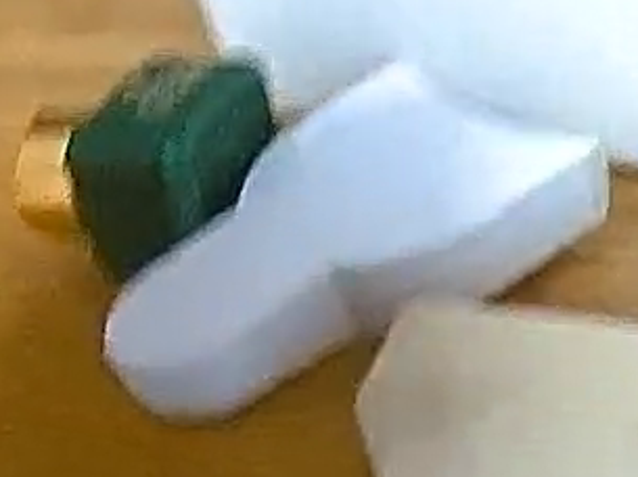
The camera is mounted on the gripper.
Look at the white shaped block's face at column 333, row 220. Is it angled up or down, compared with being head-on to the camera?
up
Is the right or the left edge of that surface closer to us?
the right edge
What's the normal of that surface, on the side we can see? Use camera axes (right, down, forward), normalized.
x=-0.25, y=-0.73, z=-0.64
